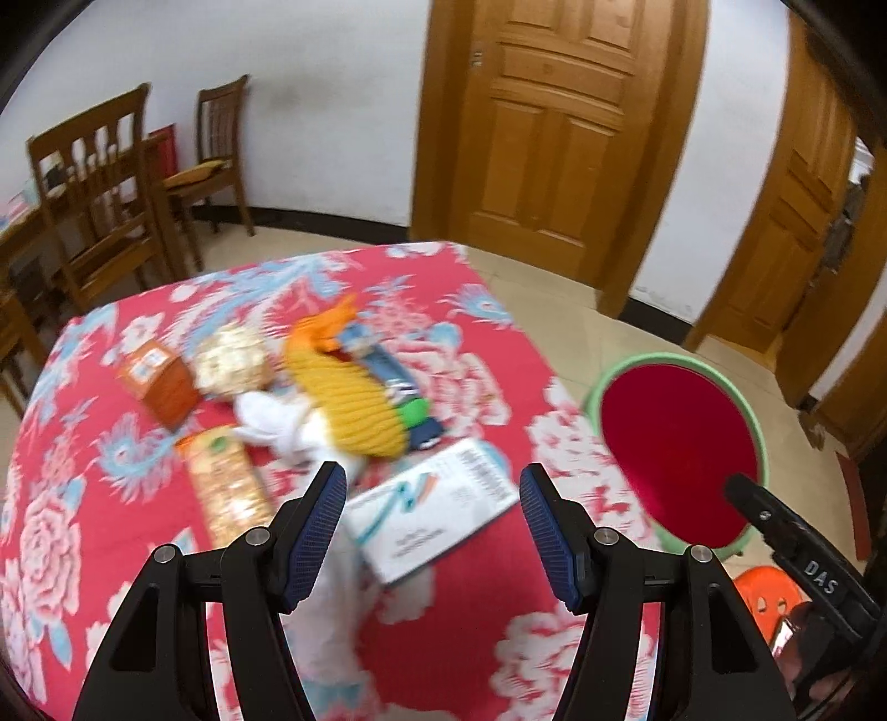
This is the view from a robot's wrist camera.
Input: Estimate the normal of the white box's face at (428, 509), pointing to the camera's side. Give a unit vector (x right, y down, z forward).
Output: x=0.12, y=-0.71, z=-0.69
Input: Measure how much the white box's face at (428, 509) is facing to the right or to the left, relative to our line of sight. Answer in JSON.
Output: {"direction": "right", "degrees": 5}
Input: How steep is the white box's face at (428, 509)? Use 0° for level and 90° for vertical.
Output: 1 degree
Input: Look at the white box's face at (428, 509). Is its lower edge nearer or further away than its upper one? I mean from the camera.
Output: nearer
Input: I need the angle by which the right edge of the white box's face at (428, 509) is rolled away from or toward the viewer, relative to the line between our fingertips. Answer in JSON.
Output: {"direction": "away", "degrees": 5}
